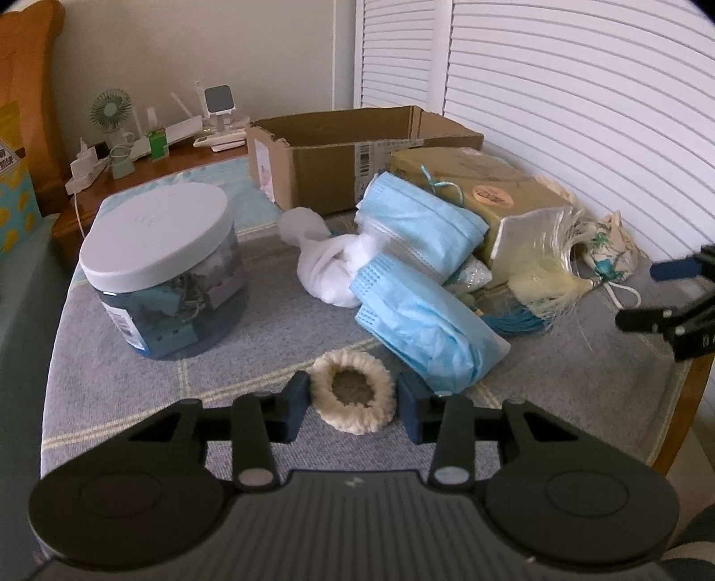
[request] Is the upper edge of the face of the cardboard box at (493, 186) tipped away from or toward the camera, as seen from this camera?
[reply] away
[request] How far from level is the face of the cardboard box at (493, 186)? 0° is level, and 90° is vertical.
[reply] 1°
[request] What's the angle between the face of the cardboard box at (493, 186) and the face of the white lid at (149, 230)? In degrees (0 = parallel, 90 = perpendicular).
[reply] 0°
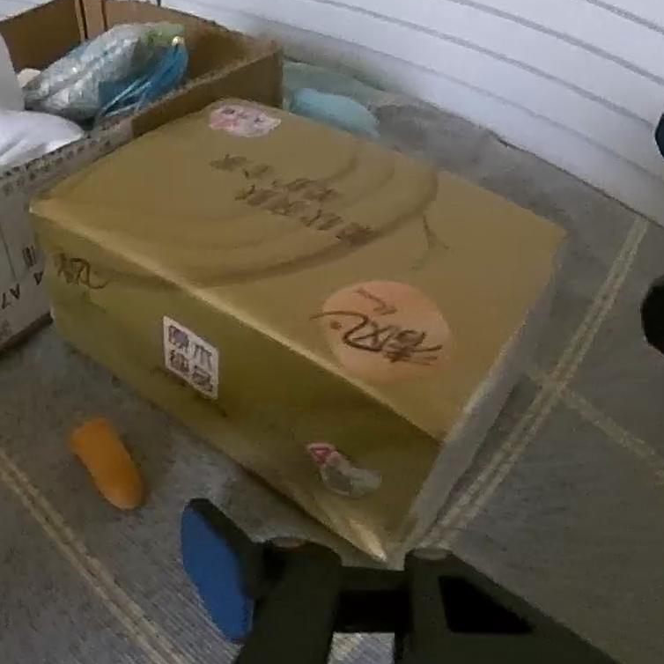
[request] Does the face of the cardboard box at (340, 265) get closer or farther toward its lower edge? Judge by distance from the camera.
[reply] closer
